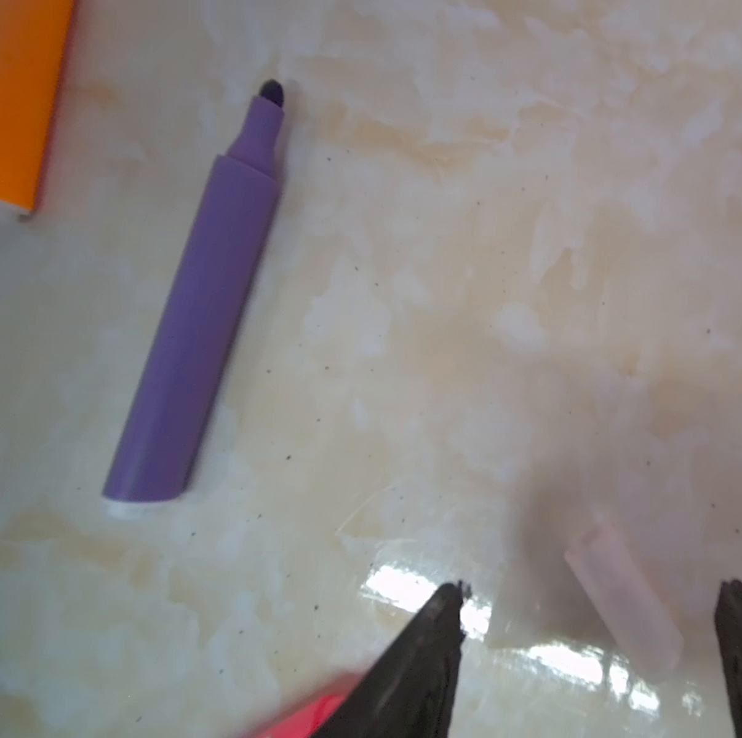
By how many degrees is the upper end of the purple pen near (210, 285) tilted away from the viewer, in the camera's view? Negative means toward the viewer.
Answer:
-2
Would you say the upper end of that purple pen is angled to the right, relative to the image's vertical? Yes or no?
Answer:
Yes.
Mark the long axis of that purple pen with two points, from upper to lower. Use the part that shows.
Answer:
(275, 81) and (141, 502)
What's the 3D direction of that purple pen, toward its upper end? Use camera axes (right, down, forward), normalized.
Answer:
[0.27, -0.96, -0.10]
